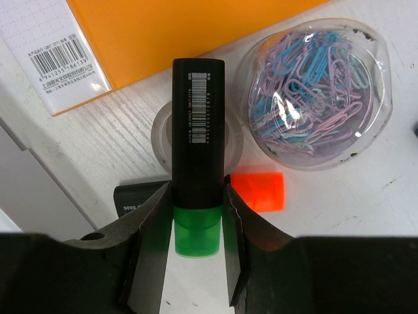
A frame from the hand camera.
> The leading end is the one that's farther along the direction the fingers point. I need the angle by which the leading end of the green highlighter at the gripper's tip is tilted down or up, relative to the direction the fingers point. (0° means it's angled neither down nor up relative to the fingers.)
Up by 53°.
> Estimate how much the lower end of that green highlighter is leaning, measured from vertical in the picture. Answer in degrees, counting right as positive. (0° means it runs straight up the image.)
0
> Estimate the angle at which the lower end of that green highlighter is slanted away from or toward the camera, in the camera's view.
Away from the camera by 16°.
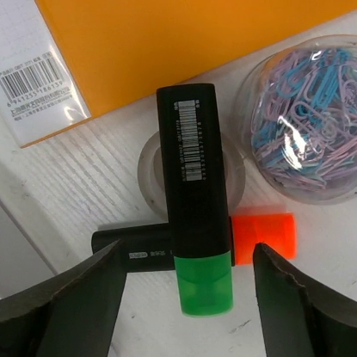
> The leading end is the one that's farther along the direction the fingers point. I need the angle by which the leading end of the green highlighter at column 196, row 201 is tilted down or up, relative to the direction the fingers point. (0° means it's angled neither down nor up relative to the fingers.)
Up by 56°.
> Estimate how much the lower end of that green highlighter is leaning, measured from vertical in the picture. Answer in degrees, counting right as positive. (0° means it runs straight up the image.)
6
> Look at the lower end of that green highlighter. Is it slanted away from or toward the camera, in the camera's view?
Away from the camera.
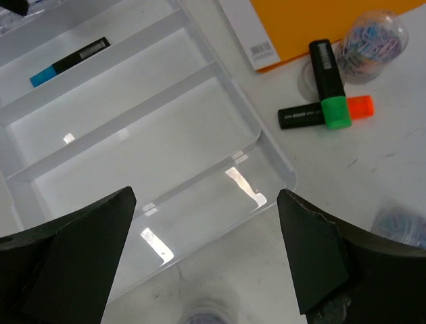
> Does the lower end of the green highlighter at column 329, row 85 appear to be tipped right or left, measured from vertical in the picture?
Right.
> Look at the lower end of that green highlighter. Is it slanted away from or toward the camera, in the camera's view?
Toward the camera.
